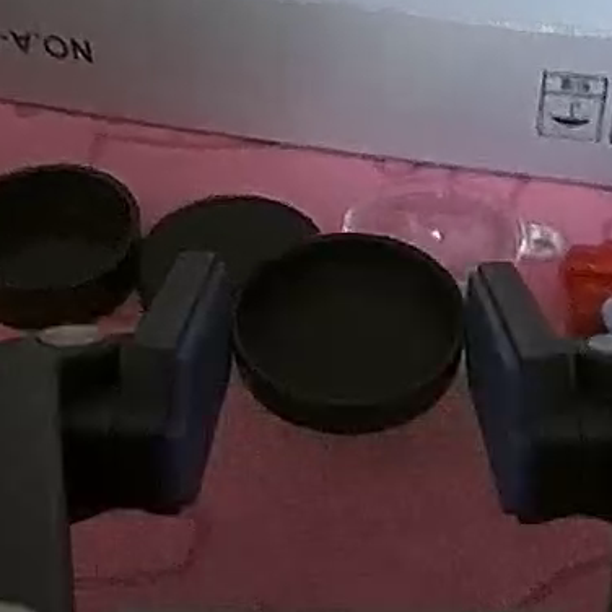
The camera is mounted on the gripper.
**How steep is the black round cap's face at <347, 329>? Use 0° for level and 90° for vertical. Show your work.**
Normal (right, down, forward): (-0.09, 0.04, -0.99)
Up: (0.00, -0.71, -0.70)
Result: 48°.

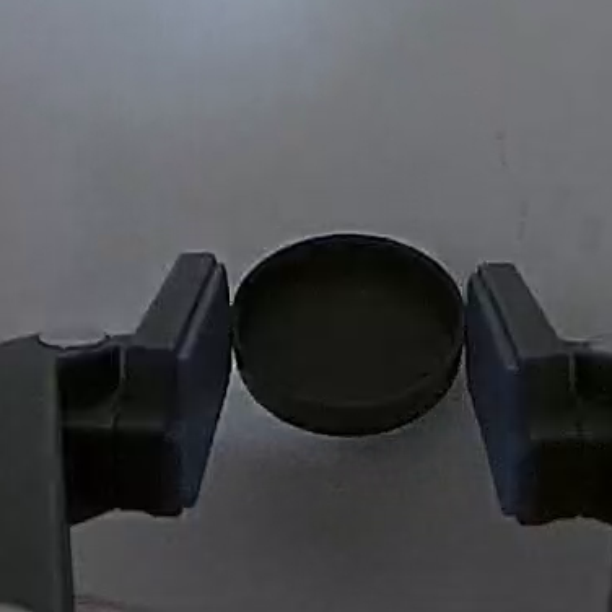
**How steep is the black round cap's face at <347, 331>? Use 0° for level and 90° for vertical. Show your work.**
Normal (right, down, forward): (0.03, 0.08, -1.00)
Up: (-0.13, -0.46, -0.88)
Result: 33°.

